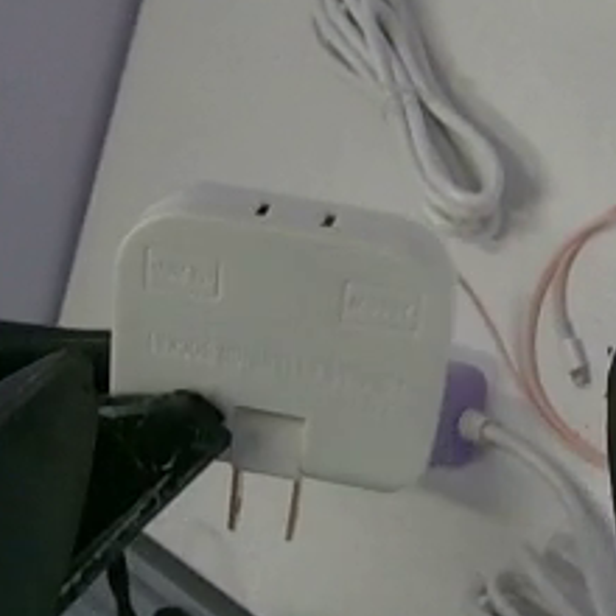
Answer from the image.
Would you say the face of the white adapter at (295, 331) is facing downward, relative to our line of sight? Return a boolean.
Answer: True
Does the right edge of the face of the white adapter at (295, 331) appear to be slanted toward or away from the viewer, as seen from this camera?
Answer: Toward the viewer
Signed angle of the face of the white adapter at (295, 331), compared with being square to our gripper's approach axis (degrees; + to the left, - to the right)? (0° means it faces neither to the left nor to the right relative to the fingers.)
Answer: 7
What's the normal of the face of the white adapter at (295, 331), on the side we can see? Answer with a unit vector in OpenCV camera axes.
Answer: (-0.18, 0.44, -0.88)
